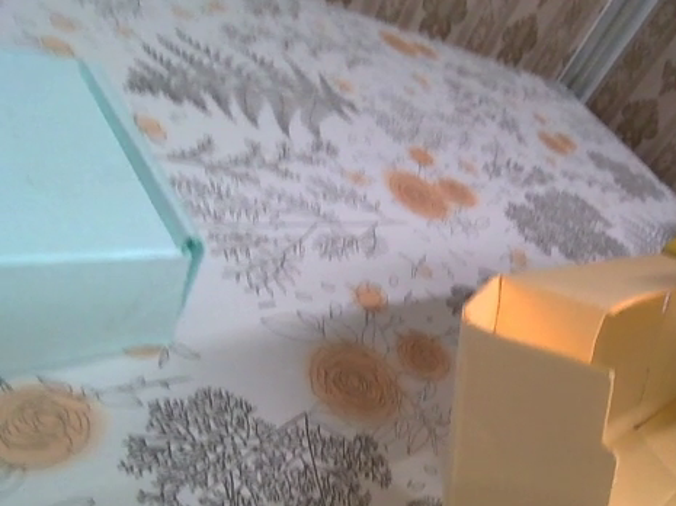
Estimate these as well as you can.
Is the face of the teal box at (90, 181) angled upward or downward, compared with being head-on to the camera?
upward
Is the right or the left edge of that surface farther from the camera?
the right edge
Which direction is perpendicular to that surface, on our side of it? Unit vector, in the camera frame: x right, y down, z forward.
x=0.37, y=-0.73, z=-0.57
